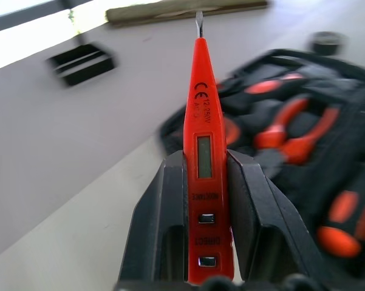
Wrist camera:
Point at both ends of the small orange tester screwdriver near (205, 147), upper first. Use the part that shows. (199, 11) and (211, 284)
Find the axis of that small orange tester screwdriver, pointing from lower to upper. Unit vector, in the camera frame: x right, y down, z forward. [-0.02, -0.96, 0.28]
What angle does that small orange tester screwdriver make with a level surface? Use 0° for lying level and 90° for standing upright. 28°
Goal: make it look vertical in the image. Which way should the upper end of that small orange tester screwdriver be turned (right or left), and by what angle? turn it right by 3°
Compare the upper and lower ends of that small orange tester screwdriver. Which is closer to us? the lower end
